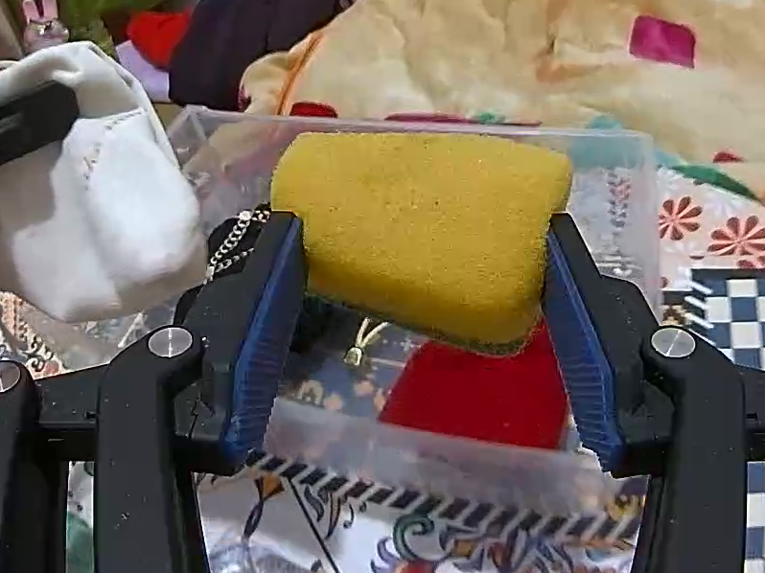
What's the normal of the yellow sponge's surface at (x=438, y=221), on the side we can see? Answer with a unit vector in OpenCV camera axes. [-0.18, -0.26, -0.95]
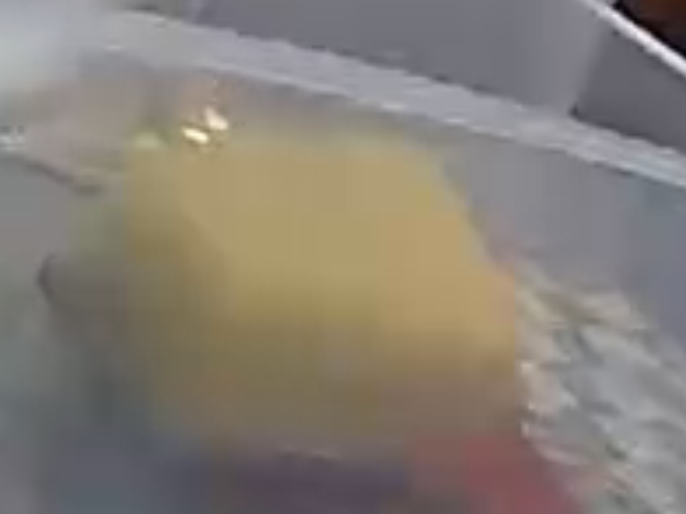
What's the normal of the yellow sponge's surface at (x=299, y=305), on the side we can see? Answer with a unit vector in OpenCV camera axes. [0.57, 0.57, -0.60]
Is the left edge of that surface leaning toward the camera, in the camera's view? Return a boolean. True
